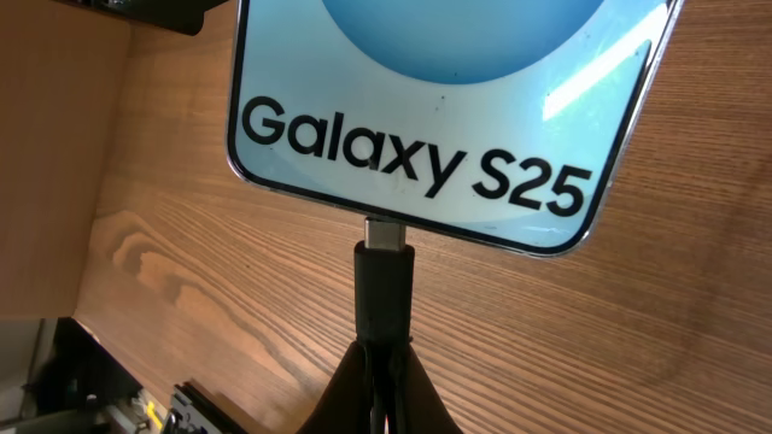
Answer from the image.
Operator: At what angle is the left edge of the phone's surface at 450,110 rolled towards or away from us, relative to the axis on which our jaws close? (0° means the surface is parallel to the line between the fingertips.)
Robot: 10 degrees away.
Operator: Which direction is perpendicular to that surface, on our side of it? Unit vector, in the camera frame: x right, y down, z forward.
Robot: [-0.17, 0.20, -0.96]
